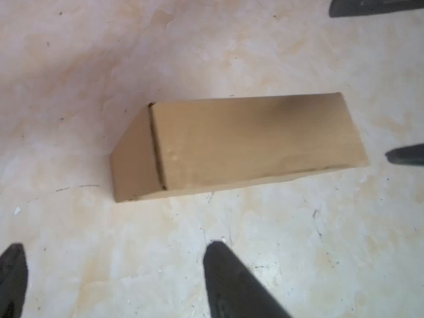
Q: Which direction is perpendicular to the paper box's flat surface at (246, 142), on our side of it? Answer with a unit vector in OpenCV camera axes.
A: (0.47, -0.22, -0.86)
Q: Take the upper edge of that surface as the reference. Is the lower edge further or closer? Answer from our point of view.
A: Closer.
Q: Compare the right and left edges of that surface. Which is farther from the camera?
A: Right.
